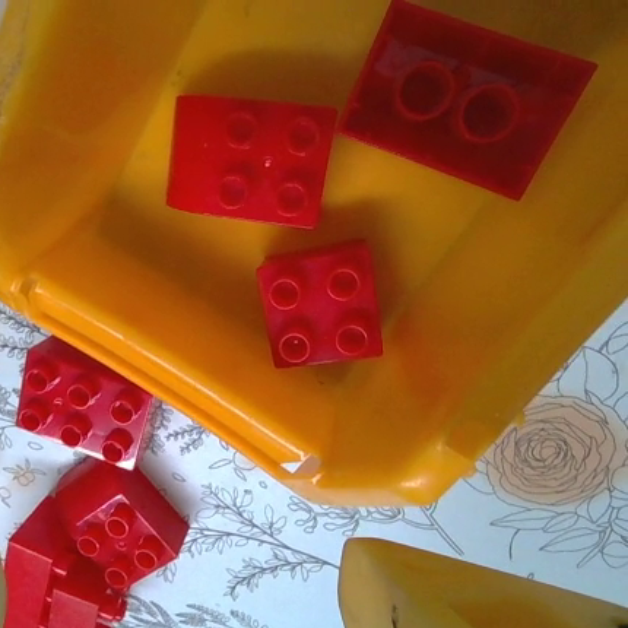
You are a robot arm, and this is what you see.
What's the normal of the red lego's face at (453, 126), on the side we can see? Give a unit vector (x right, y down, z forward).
(-0.10, 0.34, -0.93)
